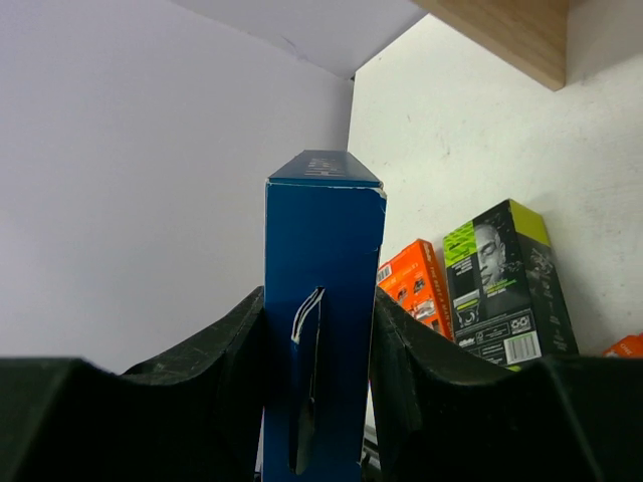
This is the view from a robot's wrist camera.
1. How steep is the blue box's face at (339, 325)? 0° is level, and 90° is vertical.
66 deg.
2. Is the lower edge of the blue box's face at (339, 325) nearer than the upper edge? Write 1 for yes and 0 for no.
0
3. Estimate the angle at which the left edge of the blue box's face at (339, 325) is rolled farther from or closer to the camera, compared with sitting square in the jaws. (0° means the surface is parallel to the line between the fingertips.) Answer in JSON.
{"direction": "farther", "degrees": 1}
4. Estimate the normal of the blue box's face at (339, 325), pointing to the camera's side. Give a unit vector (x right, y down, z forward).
x=-0.01, y=0.26, z=-0.97
